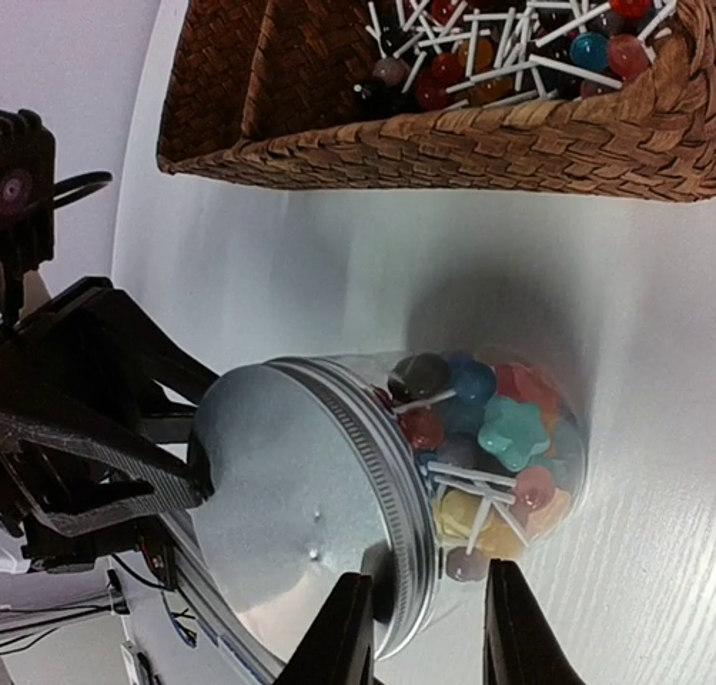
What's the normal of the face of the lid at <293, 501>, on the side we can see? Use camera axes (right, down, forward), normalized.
(-0.64, 0.00, -0.77)
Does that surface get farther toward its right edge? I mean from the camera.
no
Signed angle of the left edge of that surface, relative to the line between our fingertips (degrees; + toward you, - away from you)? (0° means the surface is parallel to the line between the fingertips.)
-33
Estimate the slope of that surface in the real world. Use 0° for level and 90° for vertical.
9 deg
